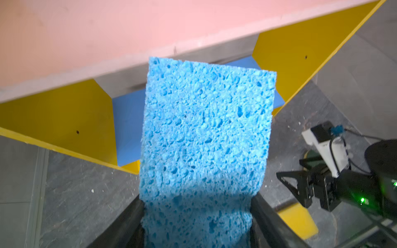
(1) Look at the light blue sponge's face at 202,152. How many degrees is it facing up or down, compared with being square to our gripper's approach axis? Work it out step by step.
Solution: Normal (right, down, forward): x=0.06, y=0.05, z=-1.00
Fingers: x=-0.01, y=-0.48, z=0.88
Result: 26 degrees up
